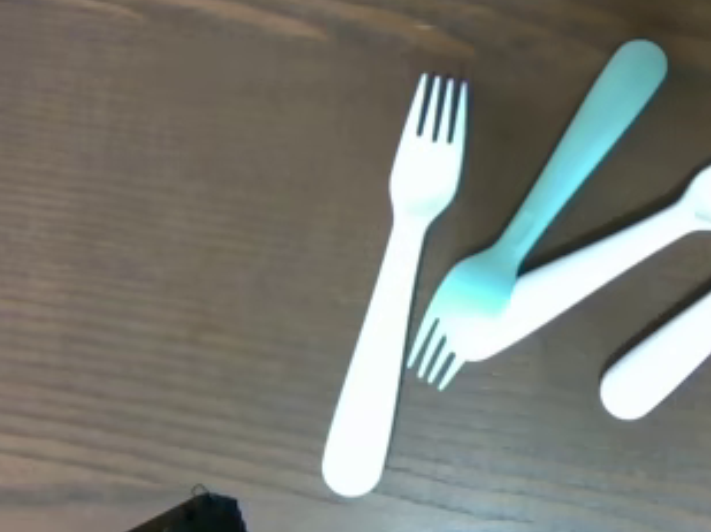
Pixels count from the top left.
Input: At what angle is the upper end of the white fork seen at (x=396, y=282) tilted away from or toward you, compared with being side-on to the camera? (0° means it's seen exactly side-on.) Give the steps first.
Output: Ends: upper (x=447, y=77); lower (x=343, y=495)
Axis, lower to upper (right, down, forward): x=0.24, y=-0.97, z=0.04
Result: 2° away
